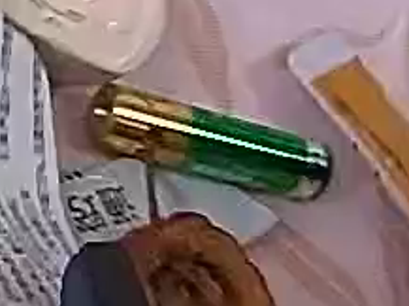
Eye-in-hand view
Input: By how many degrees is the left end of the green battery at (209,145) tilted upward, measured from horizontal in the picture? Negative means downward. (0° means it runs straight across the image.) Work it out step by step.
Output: Ends: left (87,111); right (330,178)
Result: 15
